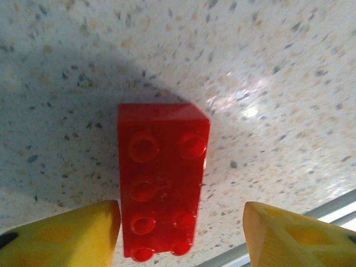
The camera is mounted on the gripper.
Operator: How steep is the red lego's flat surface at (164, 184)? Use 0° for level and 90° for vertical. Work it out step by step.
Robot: Normal (right, down, forward): [0.23, 0.39, -0.89]
Up: [0.23, 0.41, -0.89]
Result: 1°
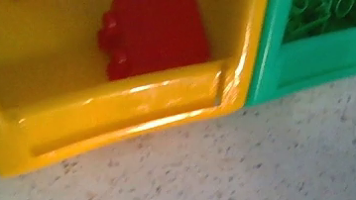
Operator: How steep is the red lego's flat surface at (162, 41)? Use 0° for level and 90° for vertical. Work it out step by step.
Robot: Normal (right, down, forward): [0.32, -0.29, -0.90]
Up: [0.33, -0.30, -0.90]
Result: 1°
